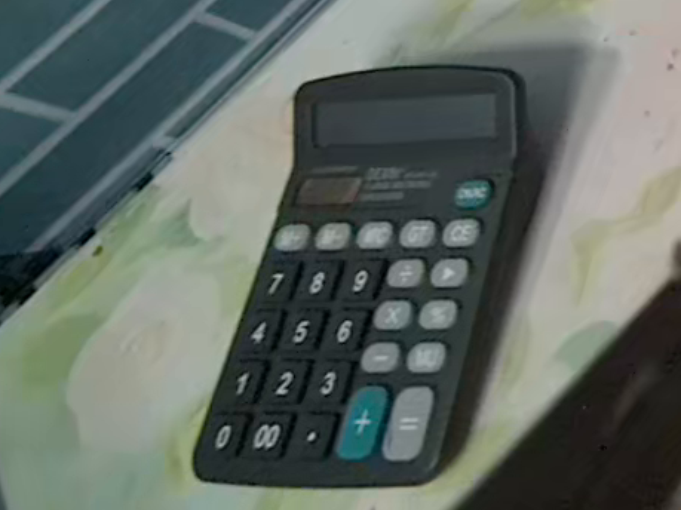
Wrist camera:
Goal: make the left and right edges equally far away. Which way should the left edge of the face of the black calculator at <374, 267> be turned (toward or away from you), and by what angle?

turn it 44° toward me

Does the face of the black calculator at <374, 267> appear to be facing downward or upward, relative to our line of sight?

upward

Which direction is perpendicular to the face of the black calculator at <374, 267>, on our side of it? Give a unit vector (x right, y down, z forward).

(-0.71, -0.14, -0.69)

